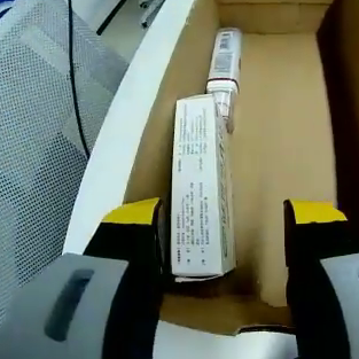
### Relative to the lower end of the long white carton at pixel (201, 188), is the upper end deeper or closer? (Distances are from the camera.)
deeper

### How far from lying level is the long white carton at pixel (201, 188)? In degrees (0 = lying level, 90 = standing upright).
3 degrees

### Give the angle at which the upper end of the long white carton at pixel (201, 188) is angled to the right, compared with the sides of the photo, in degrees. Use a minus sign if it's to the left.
-3

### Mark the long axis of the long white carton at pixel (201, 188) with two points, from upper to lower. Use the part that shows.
(197, 94) and (208, 280)

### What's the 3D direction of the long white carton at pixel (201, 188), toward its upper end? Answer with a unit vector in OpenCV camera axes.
[-0.01, -0.96, 0.28]

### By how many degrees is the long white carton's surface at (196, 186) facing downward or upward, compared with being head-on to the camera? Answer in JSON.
{"direction": "up", "degrees": 16}

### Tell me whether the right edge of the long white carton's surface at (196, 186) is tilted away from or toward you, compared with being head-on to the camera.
toward

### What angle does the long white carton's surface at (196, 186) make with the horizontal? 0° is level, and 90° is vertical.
4 degrees

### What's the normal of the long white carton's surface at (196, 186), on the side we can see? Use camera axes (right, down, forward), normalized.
[-0.24, -0.31, -0.92]

